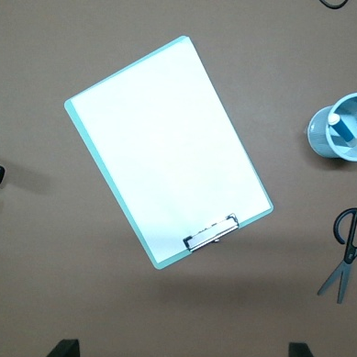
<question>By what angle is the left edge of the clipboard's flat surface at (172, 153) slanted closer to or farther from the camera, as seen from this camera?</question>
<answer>farther by 7 degrees</answer>
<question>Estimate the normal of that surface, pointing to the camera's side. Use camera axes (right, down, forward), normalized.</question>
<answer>[-0.10, 0.02, -1.00]</answer>
